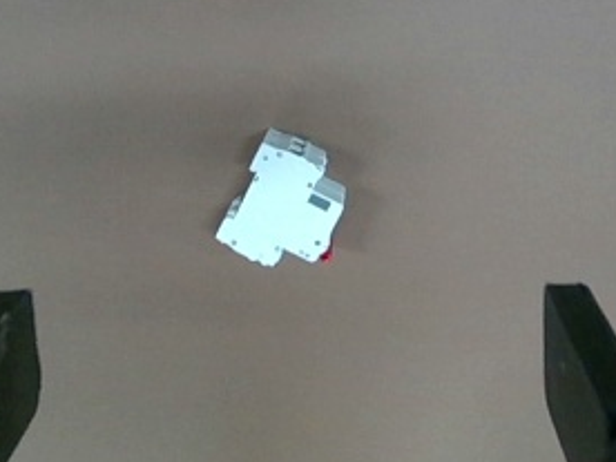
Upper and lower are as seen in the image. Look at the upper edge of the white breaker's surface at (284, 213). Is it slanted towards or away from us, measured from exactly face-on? towards
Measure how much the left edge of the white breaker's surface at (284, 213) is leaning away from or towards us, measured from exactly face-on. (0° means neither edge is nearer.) away by 7 deg
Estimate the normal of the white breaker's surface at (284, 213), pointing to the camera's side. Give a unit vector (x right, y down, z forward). x=-0.09, y=0.39, z=-0.92
